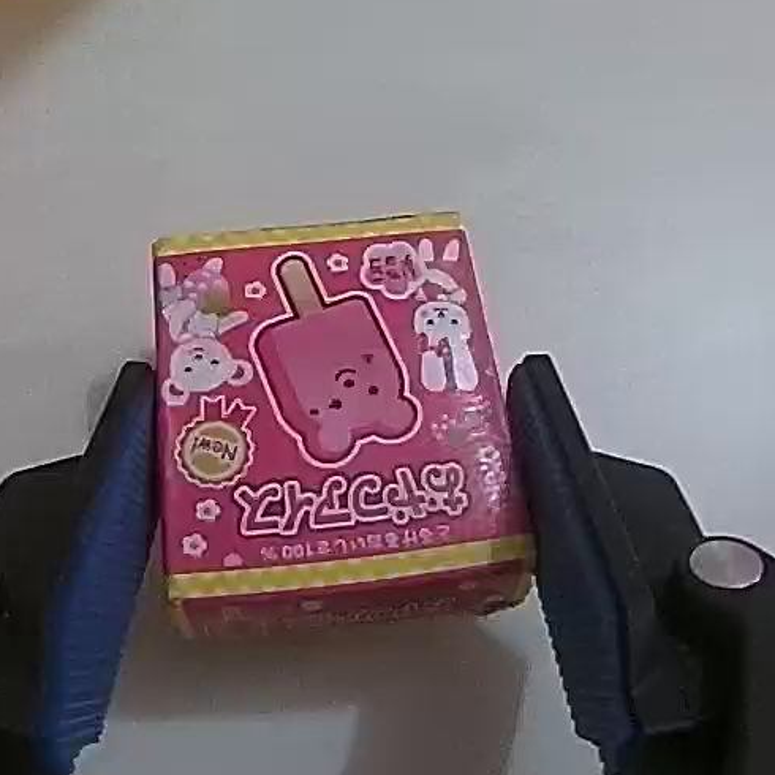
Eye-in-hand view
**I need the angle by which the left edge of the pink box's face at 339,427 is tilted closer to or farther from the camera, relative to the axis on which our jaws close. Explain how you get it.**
Normal (right, down, forward): x=0.01, y=-0.38, z=-0.92
Line between the fingertips: x=1.00, y=0.00, z=0.08
Result: 4 degrees farther.

